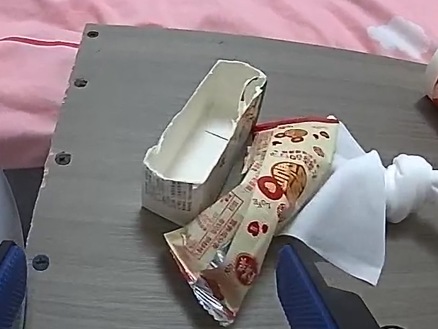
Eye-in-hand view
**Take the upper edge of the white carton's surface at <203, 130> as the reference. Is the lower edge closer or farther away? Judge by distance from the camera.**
Closer

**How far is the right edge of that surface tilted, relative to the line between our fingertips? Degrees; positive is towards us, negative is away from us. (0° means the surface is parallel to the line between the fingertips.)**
-2

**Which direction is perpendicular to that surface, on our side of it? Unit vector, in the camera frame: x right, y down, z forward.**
[0.18, -0.58, -0.80]

